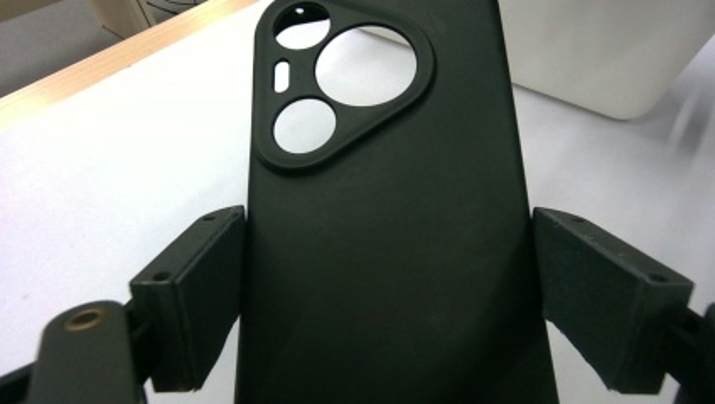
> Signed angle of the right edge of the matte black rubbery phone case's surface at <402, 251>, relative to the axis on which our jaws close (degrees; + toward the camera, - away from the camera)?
1
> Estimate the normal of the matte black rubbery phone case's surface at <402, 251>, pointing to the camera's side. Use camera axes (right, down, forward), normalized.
[-0.01, -0.22, -0.98]
